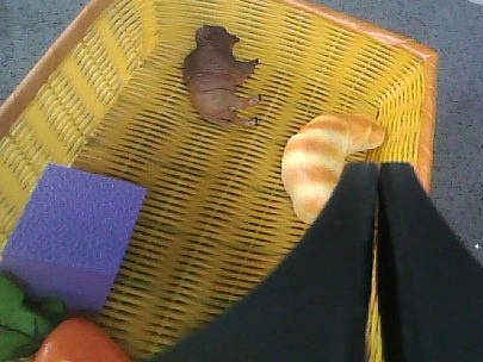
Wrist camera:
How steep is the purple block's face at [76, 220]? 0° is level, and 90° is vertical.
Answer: 8 degrees
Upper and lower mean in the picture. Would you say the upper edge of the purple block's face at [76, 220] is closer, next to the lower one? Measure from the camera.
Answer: no
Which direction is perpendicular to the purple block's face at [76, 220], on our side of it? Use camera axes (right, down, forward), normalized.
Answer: x=0.28, y=-0.50, z=-0.82
